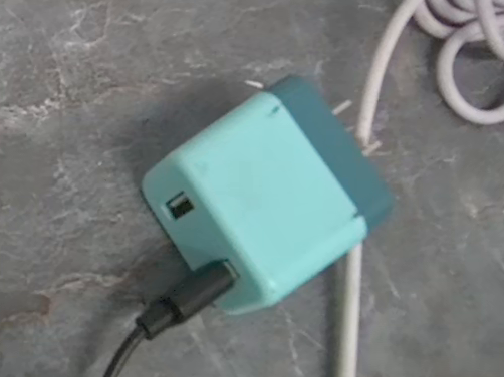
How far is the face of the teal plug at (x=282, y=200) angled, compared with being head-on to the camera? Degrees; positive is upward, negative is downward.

18

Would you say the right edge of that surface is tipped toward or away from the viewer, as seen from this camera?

Away.

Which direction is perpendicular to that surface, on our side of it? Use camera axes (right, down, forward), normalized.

x=0.49, y=-0.27, z=-0.83

